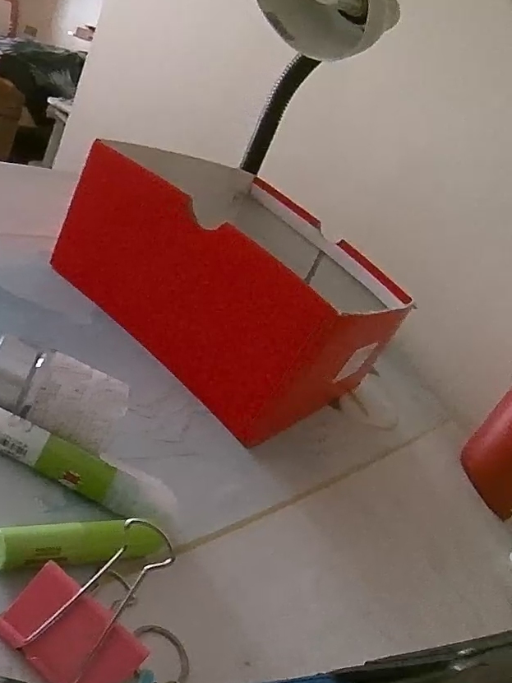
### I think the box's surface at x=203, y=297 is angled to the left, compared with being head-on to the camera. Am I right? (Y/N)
Y

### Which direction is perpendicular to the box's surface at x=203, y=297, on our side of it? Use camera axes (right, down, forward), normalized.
(-0.42, 0.10, -0.90)

